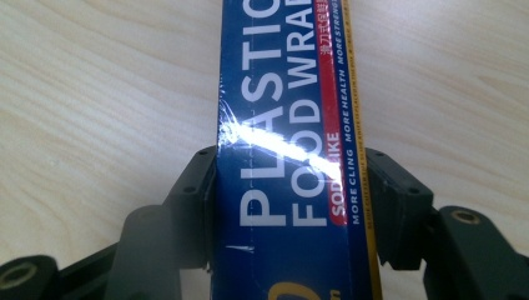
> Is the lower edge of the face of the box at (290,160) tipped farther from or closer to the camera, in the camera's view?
closer to the camera
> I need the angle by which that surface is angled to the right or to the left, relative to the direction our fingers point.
7 degrees to the left
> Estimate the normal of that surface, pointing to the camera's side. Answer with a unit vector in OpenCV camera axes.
[-0.09, -0.28, -0.96]
